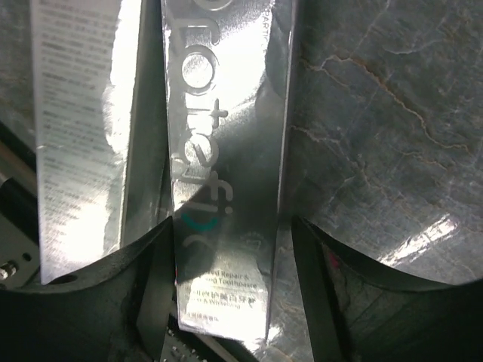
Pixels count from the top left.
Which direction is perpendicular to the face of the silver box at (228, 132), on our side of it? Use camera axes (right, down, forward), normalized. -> [-0.16, 0.32, -0.93]
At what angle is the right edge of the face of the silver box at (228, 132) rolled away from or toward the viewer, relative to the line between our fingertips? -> toward by 10°
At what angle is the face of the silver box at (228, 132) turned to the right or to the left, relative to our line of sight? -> left by 12°
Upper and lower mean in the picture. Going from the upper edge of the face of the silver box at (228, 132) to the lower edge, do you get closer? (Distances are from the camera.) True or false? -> false
